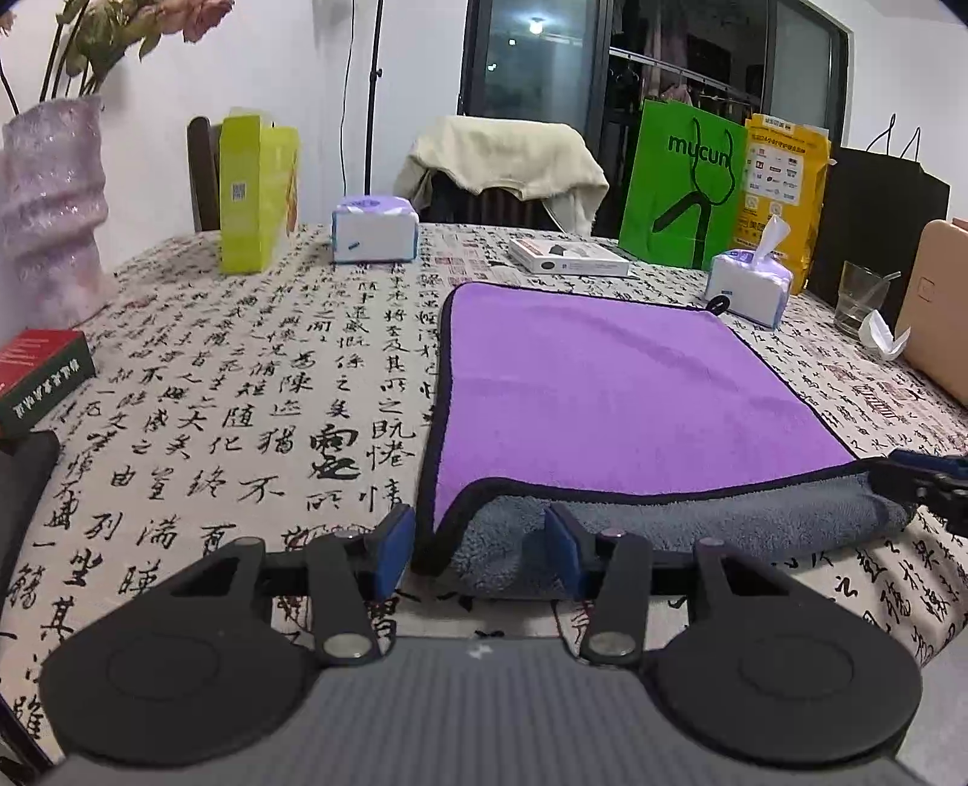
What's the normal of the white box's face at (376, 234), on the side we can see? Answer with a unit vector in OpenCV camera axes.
(0.23, 0.52, -0.82)
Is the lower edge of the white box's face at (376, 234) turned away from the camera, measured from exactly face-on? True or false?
True.
